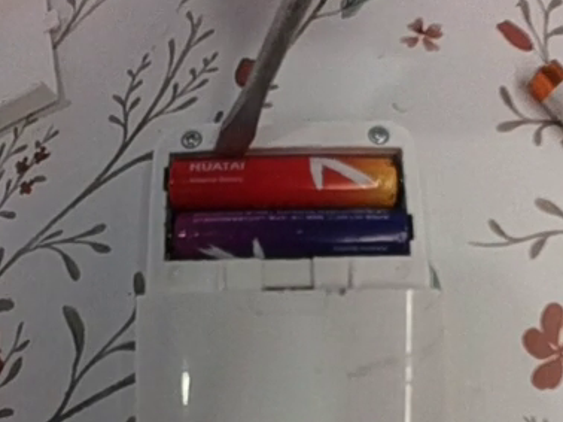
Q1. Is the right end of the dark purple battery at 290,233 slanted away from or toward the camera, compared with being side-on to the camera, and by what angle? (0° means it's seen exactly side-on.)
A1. 0 deg

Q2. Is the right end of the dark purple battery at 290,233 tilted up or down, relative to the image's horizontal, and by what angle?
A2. 1 deg up

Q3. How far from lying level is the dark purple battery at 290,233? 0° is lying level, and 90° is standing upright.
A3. 1 deg

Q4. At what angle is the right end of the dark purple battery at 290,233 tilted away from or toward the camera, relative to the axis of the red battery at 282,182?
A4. 0 deg

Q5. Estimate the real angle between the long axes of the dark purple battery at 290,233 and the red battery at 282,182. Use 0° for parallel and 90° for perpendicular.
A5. 1 deg

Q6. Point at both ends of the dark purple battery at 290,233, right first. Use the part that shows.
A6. 410,232 and 169,238

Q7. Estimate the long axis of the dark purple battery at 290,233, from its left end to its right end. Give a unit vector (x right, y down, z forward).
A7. x=1.00, y=-0.02, z=-0.02

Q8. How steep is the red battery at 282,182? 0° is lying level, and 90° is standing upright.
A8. 1 deg

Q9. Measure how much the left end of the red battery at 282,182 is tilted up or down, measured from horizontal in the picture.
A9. 0 deg

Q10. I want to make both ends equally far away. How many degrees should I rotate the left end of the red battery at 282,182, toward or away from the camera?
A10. Turn it 1 deg toward the camera

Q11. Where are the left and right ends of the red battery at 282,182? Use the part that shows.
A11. 167,185 and 398,184

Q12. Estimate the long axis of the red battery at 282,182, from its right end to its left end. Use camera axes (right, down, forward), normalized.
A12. x=-1.00, y=0.01, z=0.03

